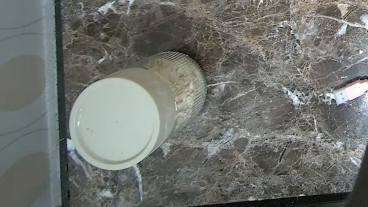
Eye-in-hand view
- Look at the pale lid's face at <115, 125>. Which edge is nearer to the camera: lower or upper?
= The upper edge
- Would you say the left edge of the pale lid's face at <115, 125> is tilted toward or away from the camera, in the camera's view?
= Away from the camera
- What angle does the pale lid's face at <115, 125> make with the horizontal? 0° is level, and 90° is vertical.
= 2°
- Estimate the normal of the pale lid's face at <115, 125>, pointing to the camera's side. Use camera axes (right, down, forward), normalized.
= [-0.53, 0.40, -0.75]
